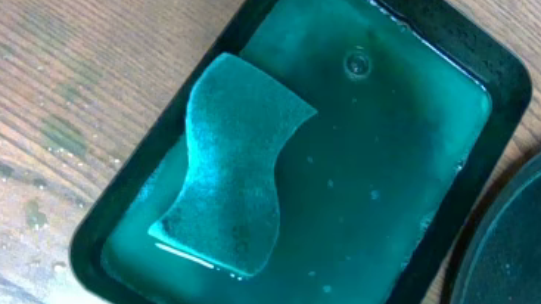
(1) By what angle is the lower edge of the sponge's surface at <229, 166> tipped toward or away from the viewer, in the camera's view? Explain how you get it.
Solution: Normal (right, down, forward): [0.22, -0.15, -0.96]
Result: toward the viewer by 7°
